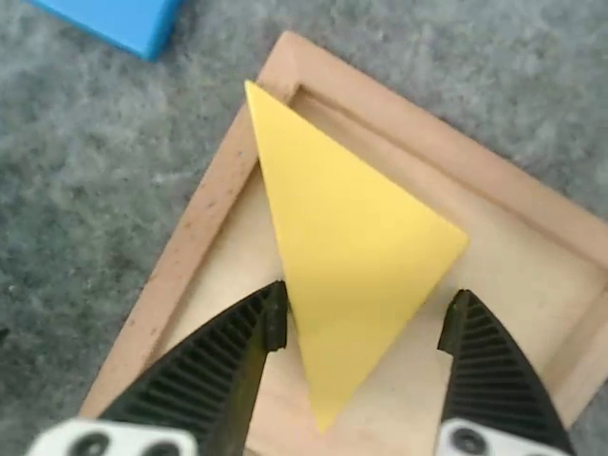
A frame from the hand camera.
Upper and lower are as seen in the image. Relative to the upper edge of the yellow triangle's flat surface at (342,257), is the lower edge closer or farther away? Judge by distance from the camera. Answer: Farther away.
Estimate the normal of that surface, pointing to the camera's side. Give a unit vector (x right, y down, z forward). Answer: [-0.01, 0.21, -0.98]
